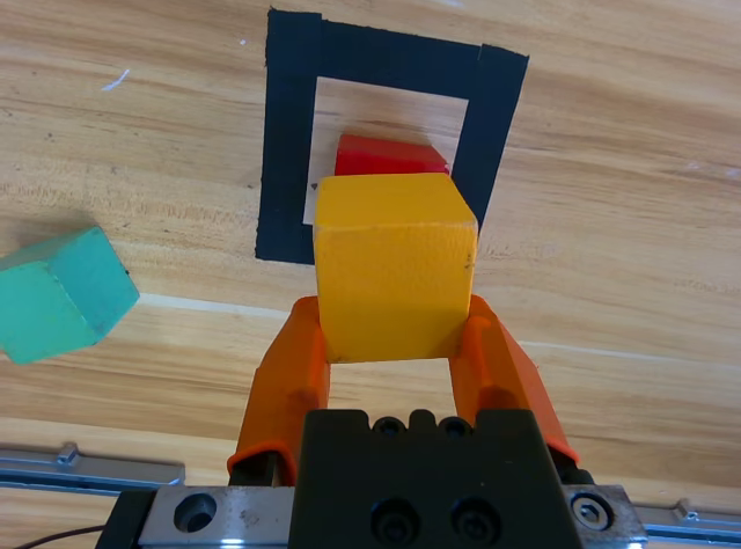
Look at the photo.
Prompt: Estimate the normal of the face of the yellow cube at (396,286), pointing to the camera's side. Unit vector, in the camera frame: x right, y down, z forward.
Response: [0.05, 0.50, -0.86]

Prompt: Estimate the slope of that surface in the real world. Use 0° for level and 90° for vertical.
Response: 5 degrees.

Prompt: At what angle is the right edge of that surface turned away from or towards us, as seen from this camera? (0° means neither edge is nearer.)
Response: 7 degrees away.

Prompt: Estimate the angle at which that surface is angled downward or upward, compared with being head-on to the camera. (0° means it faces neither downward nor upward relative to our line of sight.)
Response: 32 degrees down.

